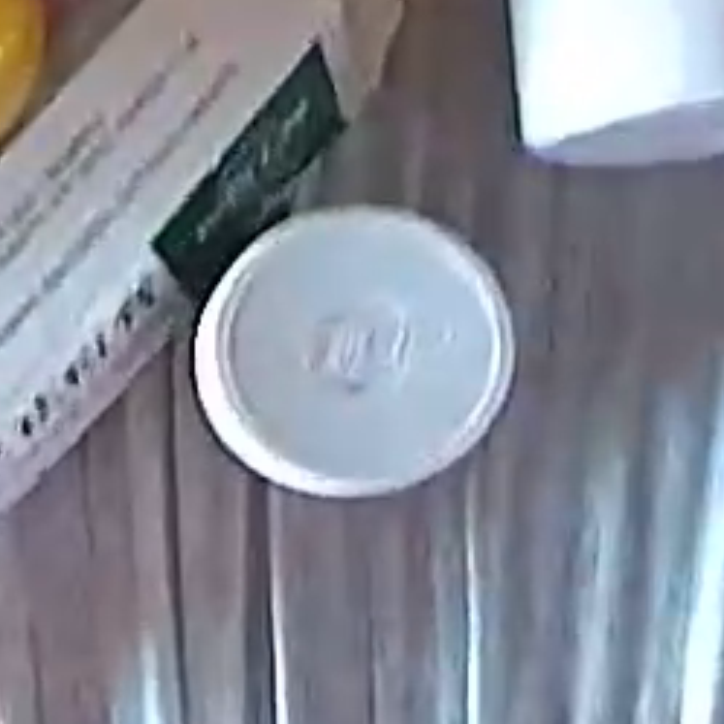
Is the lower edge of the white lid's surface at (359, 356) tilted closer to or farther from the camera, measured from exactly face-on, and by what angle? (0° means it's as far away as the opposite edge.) 5° farther
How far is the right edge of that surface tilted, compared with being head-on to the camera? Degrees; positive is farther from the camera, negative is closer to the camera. -2
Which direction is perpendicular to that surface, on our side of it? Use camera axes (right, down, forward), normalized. [-0.03, 0.09, -1.00]
